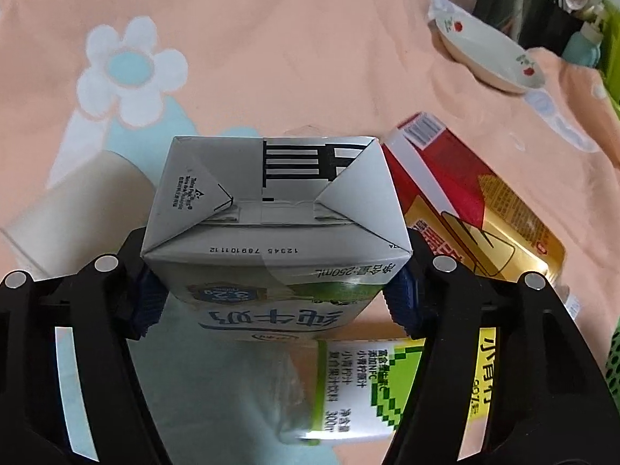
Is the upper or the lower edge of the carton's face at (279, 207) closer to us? the lower edge
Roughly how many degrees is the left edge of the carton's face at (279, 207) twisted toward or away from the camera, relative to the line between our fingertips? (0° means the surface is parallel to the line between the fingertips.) 0°
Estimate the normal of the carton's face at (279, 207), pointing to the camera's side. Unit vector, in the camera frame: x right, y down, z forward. (0.10, -0.45, -0.89)
